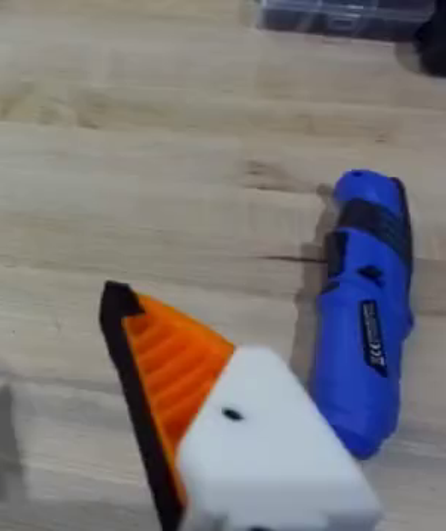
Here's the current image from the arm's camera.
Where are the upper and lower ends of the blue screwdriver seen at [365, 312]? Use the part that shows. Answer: [377, 169] and [353, 456]
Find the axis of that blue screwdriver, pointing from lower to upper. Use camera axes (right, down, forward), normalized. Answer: [0.16, -0.87, 0.46]
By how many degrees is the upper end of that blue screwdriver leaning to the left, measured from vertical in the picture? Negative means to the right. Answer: -5
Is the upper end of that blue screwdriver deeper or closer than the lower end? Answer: Deeper.
